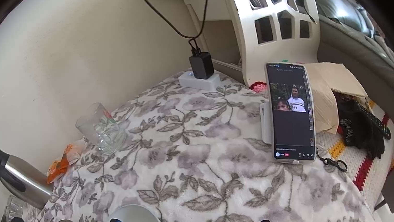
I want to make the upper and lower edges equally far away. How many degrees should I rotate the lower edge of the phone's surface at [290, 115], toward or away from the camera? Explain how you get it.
Normal (right, down, forward): (-0.31, -0.18, -0.93)
Result: turn it 10° away from the camera
